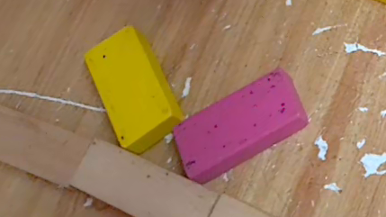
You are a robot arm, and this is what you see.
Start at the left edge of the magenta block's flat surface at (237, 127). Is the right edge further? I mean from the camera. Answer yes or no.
no
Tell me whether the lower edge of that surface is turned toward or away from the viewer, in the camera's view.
toward
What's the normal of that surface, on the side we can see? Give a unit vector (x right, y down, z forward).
[-0.49, -0.28, -0.83]
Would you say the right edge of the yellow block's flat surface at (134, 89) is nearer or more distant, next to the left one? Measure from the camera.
nearer
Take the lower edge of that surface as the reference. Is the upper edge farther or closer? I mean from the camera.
farther
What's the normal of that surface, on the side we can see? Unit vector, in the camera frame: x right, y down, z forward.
[-0.49, -0.29, -0.82]
